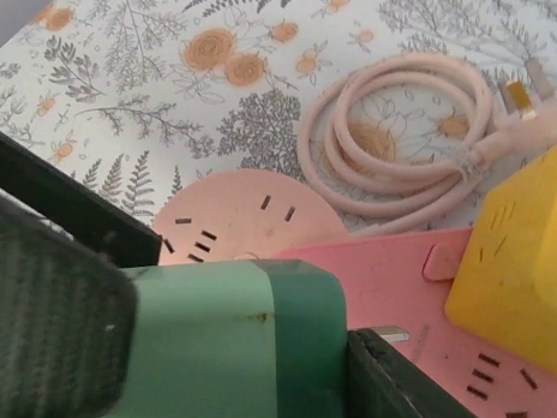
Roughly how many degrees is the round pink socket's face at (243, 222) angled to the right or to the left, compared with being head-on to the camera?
Left by 4 degrees
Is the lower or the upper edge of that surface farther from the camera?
Upper
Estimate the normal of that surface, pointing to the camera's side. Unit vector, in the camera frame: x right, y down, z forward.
[-0.01, -0.37, -0.93]
